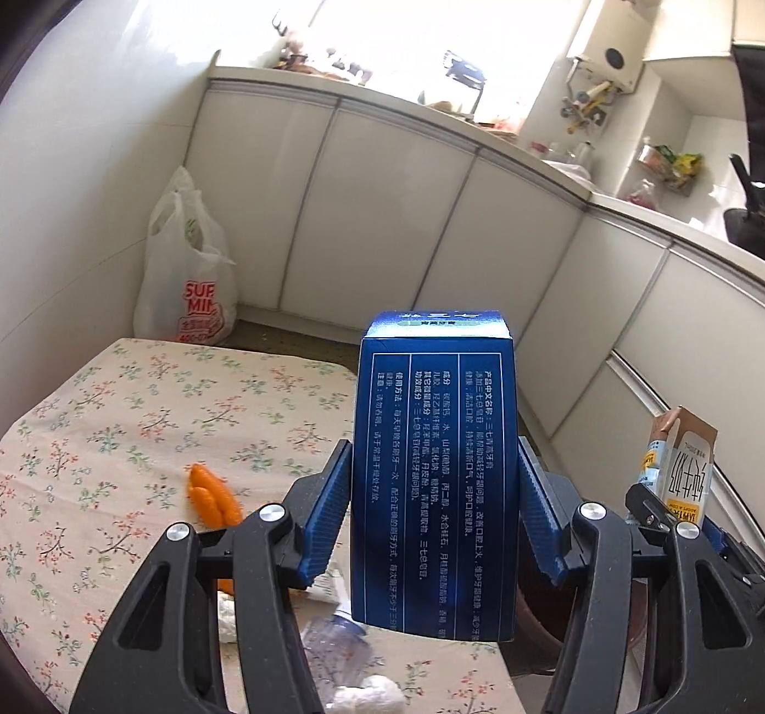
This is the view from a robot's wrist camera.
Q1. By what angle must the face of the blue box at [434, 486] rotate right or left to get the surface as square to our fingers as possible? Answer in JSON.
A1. {"turn": "right", "degrees": 10}

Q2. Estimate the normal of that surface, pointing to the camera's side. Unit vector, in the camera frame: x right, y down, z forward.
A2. x=-0.26, y=-0.36, z=-0.90

